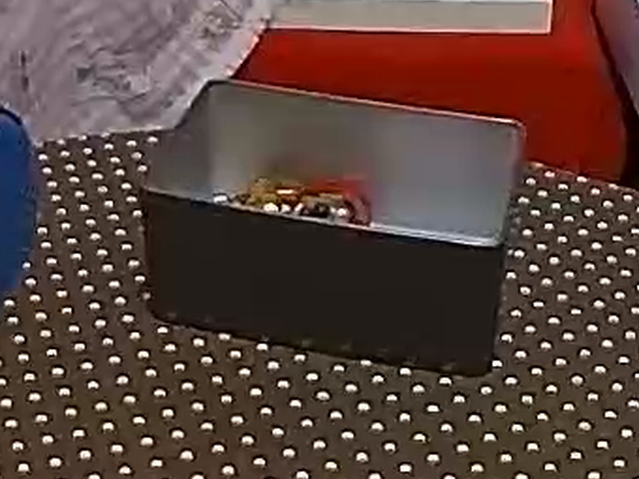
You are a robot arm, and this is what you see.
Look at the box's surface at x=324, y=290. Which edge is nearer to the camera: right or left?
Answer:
The right edge
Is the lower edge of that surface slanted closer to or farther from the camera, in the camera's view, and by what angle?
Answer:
Farther from the camera by 40°
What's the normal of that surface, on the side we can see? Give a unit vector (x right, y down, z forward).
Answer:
(-0.23, 0.59, -0.77)
